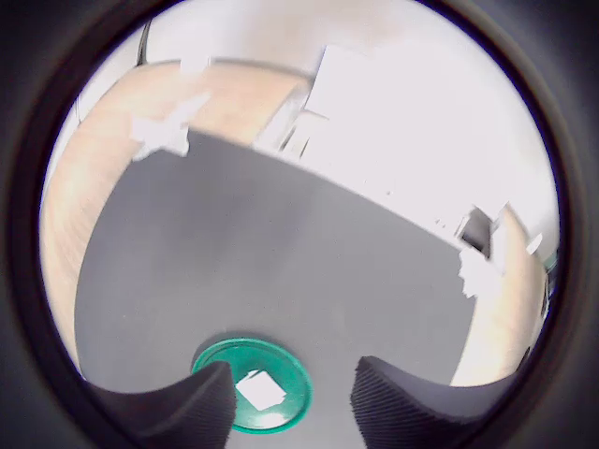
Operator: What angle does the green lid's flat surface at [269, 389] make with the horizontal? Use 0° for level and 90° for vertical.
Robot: 0 degrees.
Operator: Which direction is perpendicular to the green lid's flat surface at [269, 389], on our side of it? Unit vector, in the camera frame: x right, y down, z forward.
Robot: x=0.17, y=-0.40, z=-0.90
